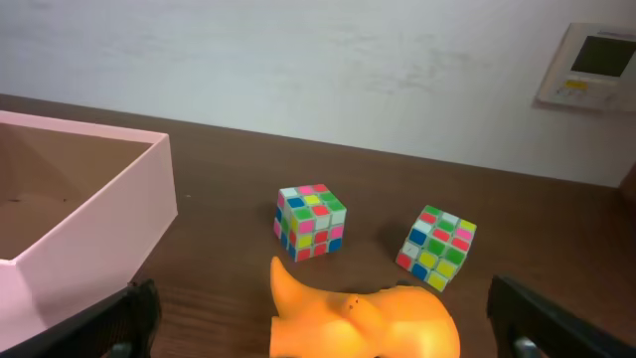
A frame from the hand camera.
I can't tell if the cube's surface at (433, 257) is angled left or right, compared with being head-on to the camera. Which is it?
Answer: left
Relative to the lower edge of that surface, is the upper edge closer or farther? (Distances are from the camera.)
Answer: closer
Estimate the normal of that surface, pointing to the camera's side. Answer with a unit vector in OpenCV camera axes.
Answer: (-0.59, 0.32, -0.74)
